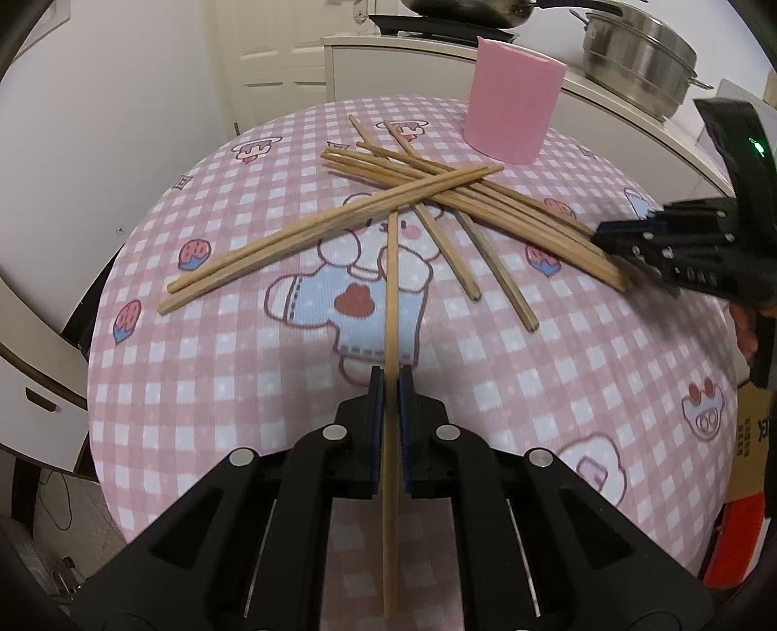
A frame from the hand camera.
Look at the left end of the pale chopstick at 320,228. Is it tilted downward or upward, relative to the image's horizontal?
downward
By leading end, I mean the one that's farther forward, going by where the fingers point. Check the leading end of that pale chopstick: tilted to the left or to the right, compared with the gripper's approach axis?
to the right
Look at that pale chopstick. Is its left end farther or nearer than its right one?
nearer
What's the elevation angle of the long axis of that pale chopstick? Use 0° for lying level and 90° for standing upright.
4°
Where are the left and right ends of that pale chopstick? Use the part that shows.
158,312 and 493,166
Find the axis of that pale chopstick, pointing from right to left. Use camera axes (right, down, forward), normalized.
[-0.87, 0.45, -0.21]
